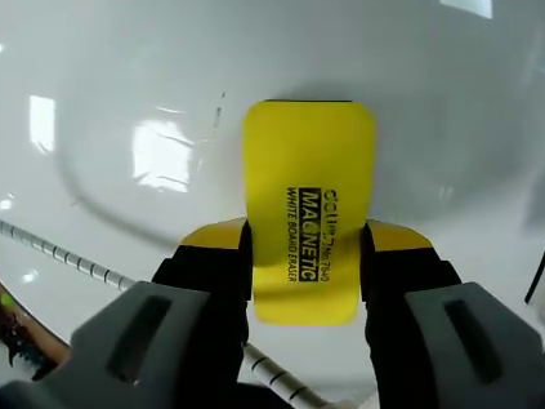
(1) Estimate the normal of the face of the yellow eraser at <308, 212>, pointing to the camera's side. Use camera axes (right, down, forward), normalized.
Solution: (-0.13, 0.36, -0.92)
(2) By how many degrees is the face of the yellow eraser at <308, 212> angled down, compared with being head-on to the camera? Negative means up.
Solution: 23
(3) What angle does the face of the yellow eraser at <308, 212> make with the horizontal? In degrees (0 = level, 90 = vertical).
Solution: 2°.
